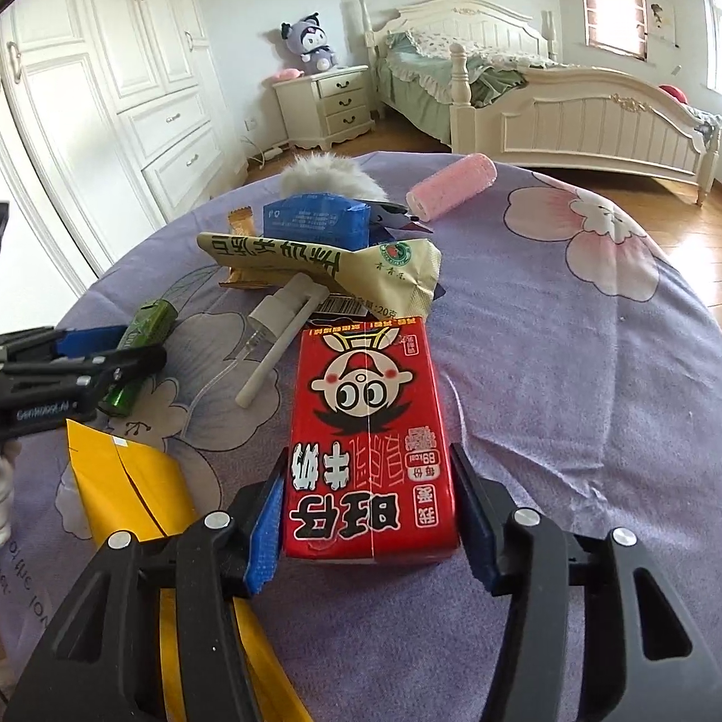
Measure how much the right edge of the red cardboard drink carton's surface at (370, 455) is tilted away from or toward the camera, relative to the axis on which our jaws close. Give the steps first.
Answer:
Normal (right, down, forward): (-0.17, -0.61, -0.77)
Line between the fingertips: (1.00, 0.00, -0.03)
Result: 9° toward the camera
